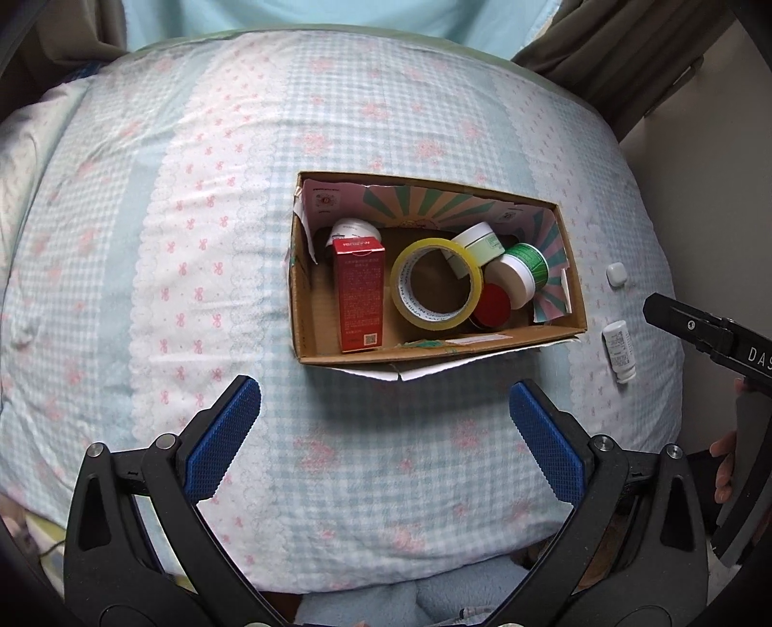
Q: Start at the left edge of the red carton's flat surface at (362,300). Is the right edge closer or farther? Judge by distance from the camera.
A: Farther
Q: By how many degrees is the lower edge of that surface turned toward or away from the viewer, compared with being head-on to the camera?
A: Away by 27 degrees
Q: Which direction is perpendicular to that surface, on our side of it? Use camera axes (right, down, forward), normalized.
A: [0.27, 0.49, -0.83]
